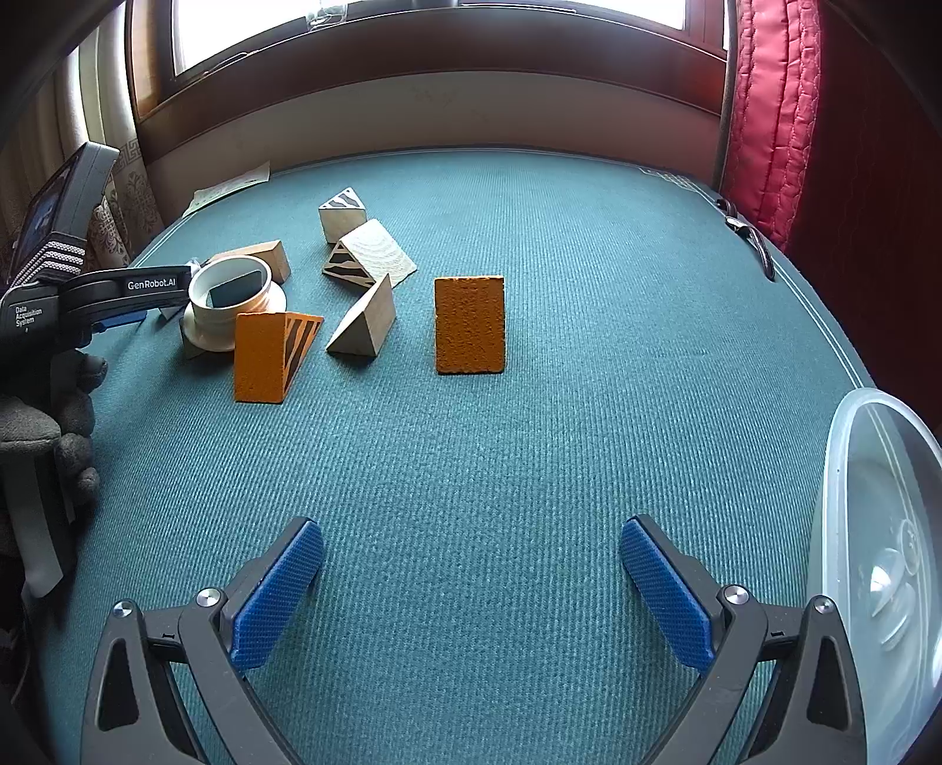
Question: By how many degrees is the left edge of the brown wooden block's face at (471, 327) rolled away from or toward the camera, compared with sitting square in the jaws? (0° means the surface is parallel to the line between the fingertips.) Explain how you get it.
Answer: Normal (right, down, forward): [0.00, 0.12, -0.99]
Line between the fingertips: [1.00, 0.00, 0.00]
Result: 0°

